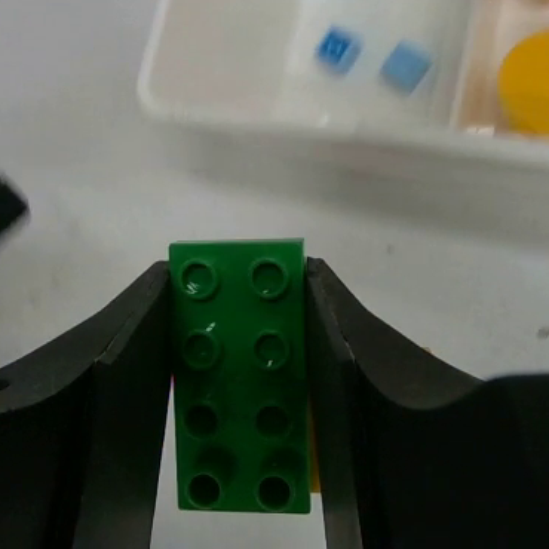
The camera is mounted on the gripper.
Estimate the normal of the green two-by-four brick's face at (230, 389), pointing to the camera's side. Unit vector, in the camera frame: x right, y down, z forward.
[-0.10, 0.14, -0.99]
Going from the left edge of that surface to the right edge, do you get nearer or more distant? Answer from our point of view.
nearer
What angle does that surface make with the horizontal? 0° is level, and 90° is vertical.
21 degrees
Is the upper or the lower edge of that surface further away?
the lower edge
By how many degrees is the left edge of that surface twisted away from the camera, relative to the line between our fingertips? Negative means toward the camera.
6
